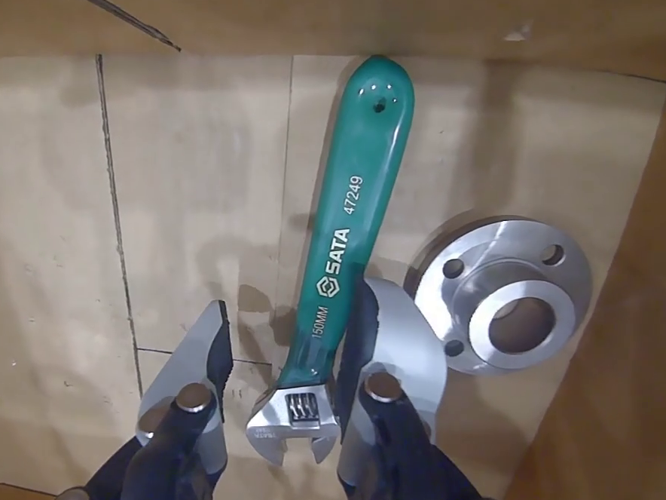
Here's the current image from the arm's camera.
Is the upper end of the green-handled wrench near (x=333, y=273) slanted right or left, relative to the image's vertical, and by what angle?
15° right
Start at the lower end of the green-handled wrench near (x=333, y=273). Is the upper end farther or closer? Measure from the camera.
Closer
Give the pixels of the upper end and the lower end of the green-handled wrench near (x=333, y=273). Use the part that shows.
(x=391, y=58) and (x=279, y=465)
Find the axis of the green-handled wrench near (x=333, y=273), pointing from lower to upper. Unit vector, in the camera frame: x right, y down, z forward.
[0.25, -0.94, -0.22]
